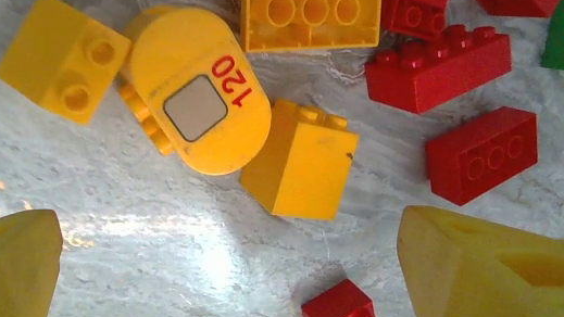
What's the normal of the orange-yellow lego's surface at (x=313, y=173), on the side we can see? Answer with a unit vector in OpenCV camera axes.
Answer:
x=0.49, y=0.34, z=-0.81
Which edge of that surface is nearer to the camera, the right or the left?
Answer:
left
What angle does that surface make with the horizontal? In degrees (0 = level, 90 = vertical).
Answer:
1°
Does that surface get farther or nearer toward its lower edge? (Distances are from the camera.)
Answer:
farther
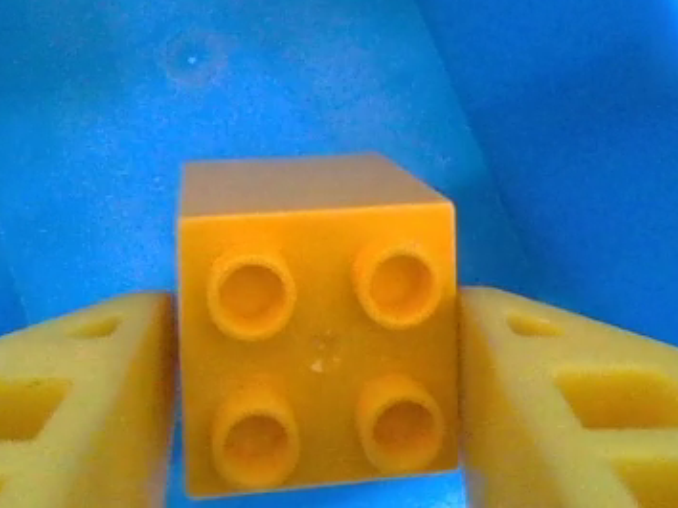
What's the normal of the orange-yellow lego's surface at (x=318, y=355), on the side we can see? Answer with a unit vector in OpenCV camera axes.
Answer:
x=0.15, y=0.27, z=-0.95
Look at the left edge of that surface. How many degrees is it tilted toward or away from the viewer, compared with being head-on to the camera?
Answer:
toward by 7°
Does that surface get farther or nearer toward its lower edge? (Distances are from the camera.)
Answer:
farther
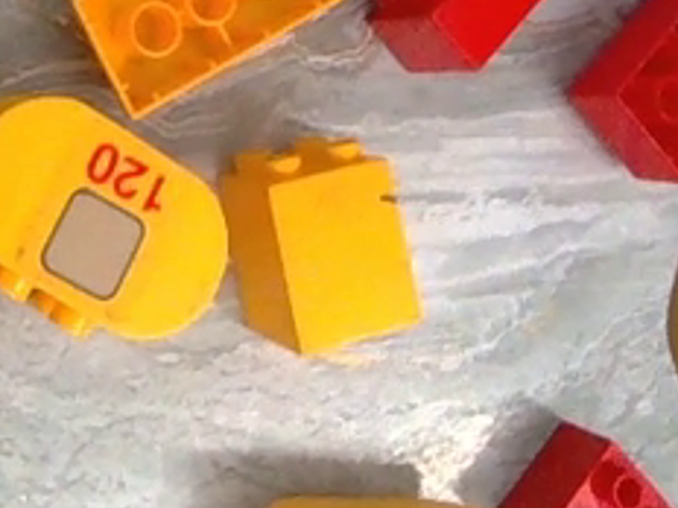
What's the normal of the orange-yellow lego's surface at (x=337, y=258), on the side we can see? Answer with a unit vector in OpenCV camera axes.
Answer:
x=0.45, y=0.14, z=-0.88
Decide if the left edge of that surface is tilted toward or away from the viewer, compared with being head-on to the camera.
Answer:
toward
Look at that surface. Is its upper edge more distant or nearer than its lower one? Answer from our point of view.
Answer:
nearer
